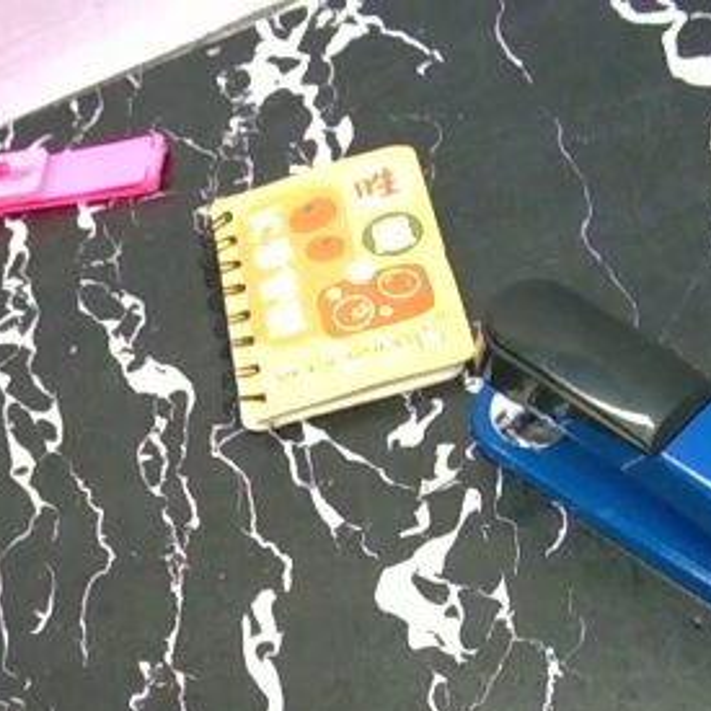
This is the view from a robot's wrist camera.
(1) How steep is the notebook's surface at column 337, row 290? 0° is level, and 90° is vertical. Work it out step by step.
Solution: Normal (right, down, forward): [-0.16, -0.58, -0.80]
Up: [-0.20, -0.57, -0.79]
Result: 2 deg
